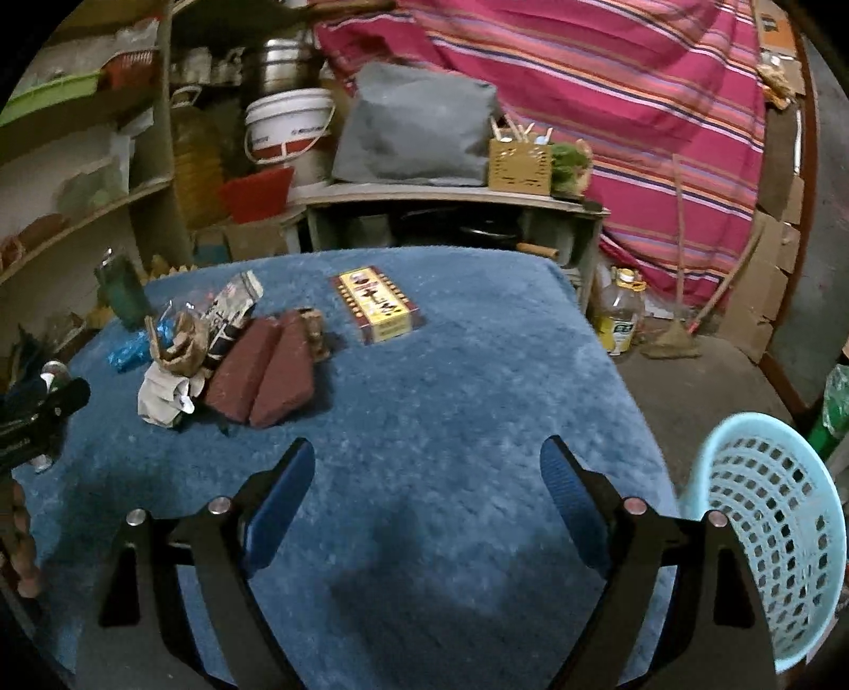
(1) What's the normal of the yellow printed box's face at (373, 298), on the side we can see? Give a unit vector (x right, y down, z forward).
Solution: [-0.05, -0.78, -0.63]
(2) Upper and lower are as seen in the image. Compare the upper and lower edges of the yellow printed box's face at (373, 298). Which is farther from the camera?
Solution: the upper edge
